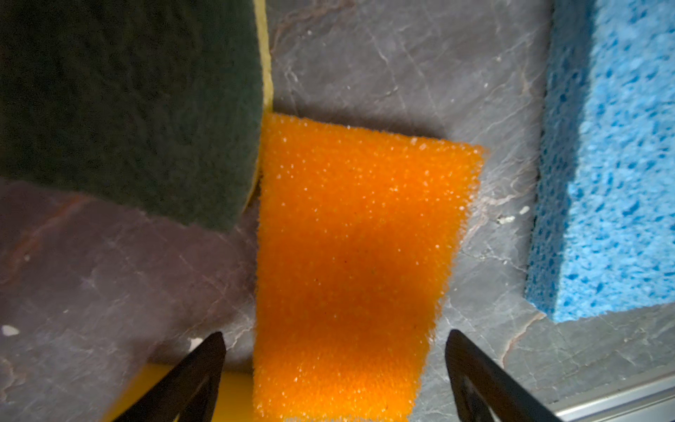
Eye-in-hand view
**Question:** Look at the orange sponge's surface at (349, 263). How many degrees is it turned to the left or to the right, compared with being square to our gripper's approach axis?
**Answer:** Right by 2°

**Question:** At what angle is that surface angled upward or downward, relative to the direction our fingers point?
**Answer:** Up by 12°

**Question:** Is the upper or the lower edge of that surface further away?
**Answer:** Lower

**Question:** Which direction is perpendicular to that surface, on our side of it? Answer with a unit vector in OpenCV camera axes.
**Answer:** x=0.06, y=0.26, z=-0.96

